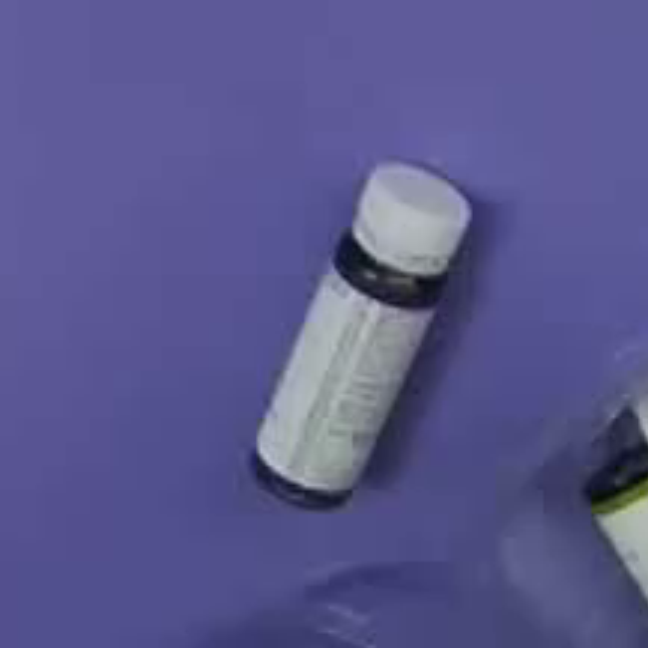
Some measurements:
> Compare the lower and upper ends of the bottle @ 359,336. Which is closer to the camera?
the upper end
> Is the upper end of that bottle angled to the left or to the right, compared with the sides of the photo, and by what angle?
to the right by 22 degrees
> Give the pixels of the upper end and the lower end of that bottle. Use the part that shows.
428,169 and 292,502
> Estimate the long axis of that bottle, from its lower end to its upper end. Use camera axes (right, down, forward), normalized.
(0.34, -0.84, -0.43)
